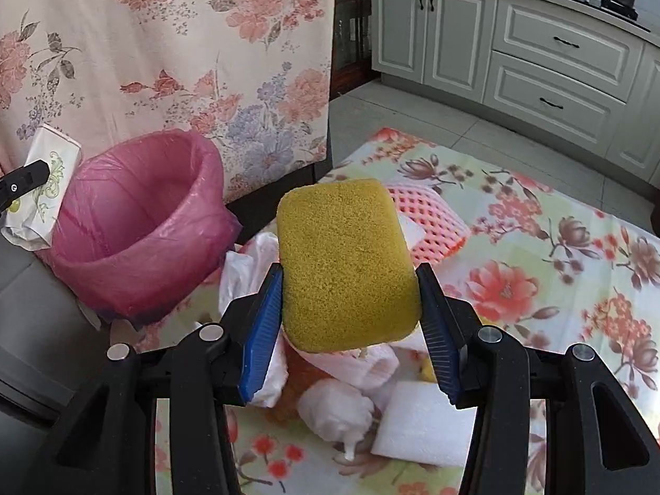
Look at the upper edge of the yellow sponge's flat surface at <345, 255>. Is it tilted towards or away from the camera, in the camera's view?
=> Away.
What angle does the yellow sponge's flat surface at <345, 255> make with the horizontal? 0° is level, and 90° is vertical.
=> 12°.
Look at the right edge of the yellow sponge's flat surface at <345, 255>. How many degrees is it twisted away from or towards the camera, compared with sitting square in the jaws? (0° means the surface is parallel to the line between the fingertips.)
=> 3° towards.
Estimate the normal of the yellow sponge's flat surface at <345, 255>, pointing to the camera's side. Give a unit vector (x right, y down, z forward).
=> (-0.11, -0.45, -0.89)
